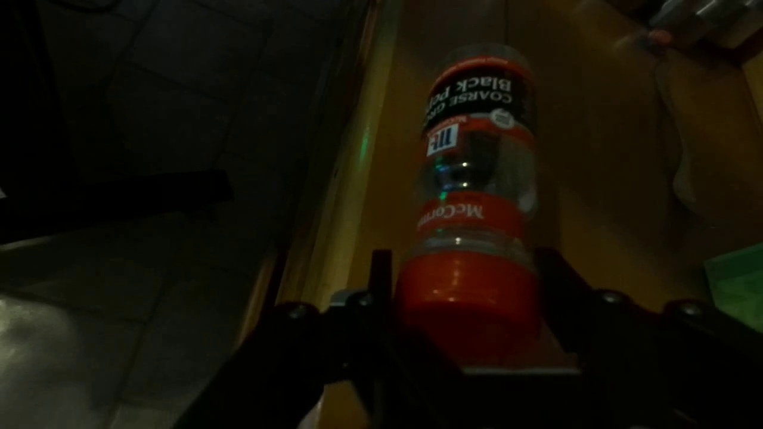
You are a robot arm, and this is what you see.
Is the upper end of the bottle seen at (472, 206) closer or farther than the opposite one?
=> farther
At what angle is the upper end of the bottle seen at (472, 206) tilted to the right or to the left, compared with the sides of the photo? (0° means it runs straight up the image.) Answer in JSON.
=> {"direction": "right", "degrees": 4}
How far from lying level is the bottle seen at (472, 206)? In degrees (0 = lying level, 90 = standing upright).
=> 2°
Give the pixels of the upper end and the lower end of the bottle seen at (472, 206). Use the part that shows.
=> (482, 44) and (462, 364)
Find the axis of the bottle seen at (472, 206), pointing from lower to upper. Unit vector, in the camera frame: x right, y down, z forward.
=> (0.16, -0.83, 0.53)
